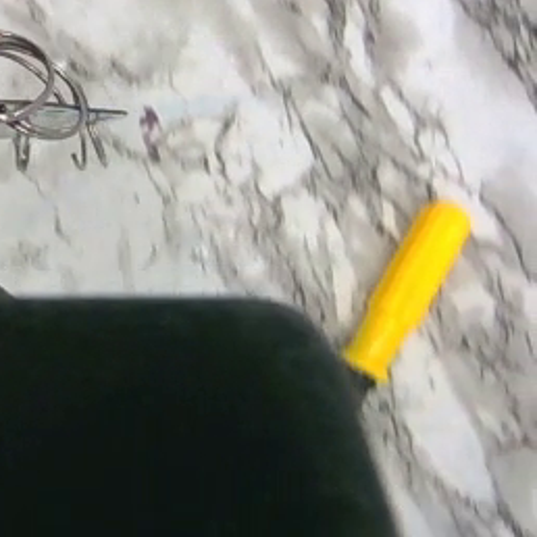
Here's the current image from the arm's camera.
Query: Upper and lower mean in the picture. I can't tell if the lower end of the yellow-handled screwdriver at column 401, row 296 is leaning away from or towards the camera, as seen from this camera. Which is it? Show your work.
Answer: Ends: lower column 349, row 388; upper column 453, row 203
Axis, upper to lower (right, down, forward): x=-0.50, y=0.85, z=-0.18
Result: Towards.
